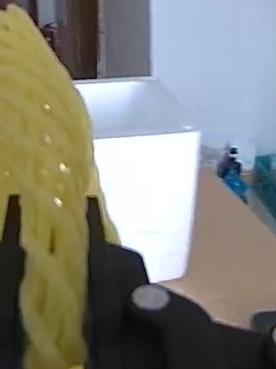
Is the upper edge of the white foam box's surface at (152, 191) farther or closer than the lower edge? closer
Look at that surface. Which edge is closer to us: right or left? the left edge
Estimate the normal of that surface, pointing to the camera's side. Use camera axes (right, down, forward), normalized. [0.21, 0.48, -0.85]
